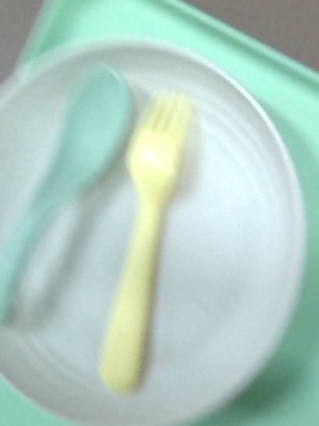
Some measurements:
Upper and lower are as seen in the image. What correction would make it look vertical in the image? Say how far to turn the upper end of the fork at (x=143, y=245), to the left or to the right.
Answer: Turn it left by 9°.
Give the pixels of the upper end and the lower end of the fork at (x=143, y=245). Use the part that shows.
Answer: (x=167, y=91) and (x=120, y=392)
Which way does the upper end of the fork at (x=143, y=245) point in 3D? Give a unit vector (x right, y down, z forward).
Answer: x=0.19, y=-0.98, z=0.04
